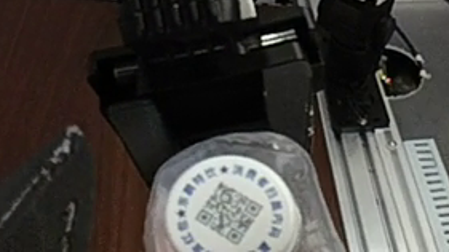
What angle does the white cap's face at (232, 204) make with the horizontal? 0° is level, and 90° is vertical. 23°
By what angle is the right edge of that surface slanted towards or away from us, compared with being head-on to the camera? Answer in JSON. {"direction": "towards", "degrees": 5}
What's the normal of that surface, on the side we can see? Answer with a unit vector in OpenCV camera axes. (-0.09, -0.28, -0.96)
